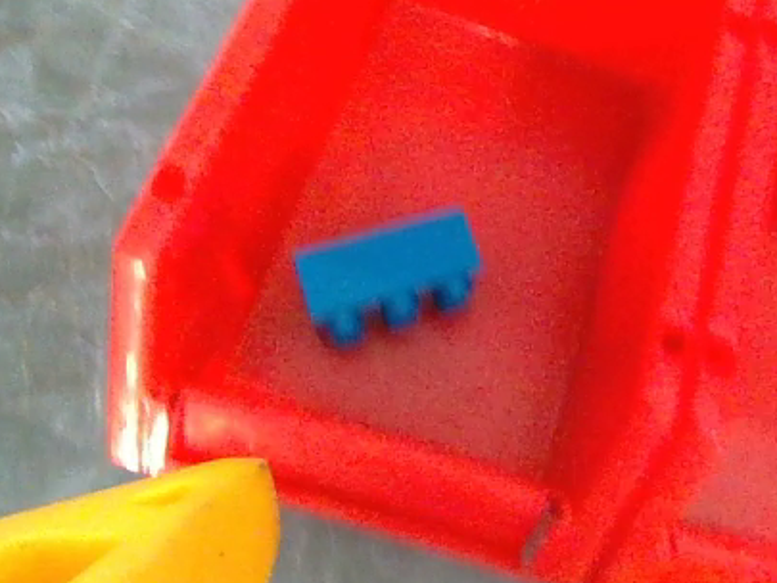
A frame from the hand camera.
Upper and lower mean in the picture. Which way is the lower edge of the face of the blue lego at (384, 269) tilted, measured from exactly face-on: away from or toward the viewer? toward the viewer
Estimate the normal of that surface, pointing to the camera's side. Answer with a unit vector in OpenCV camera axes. [-0.01, -0.23, -0.97]
